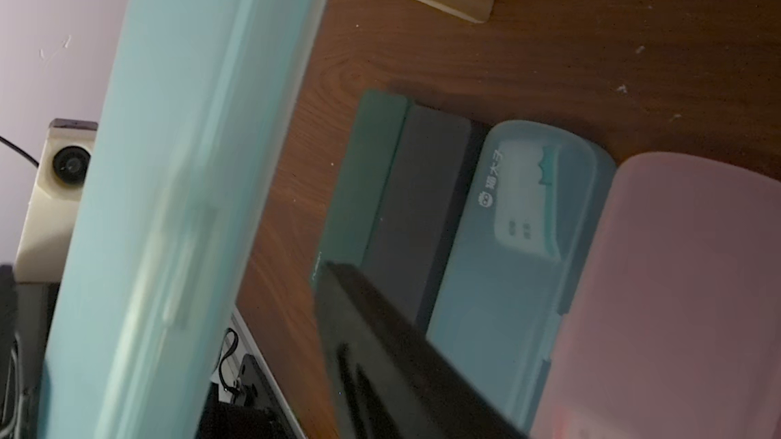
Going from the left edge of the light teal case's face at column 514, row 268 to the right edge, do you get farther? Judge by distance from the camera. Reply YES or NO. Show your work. Normal (right, down, forward): [-0.76, -0.17, -0.63]
Result: NO
